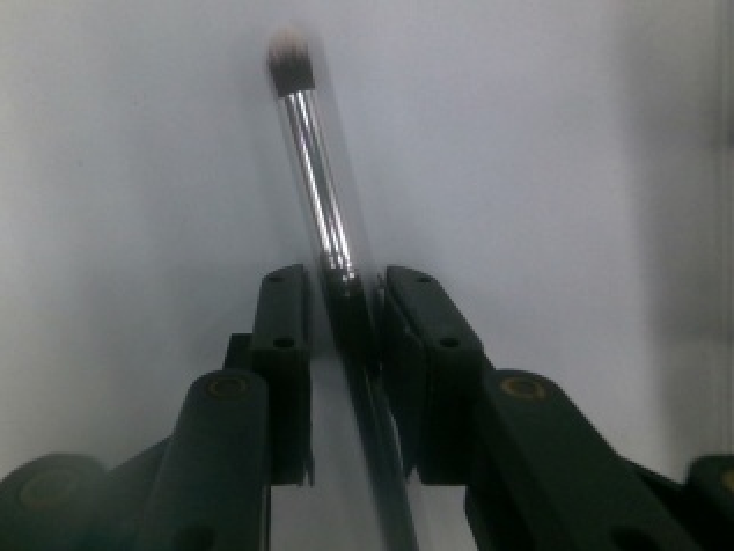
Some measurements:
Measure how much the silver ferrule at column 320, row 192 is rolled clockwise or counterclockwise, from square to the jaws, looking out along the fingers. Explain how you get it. Ends: upper column 295, row 92; lower column 344, row 286
Axis, lower to upper (right, down, forward): (-0.23, -0.96, -0.18)
Fingers: (-0.13, -0.31, 0.94)
Result: Counterclockwise by 15 degrees
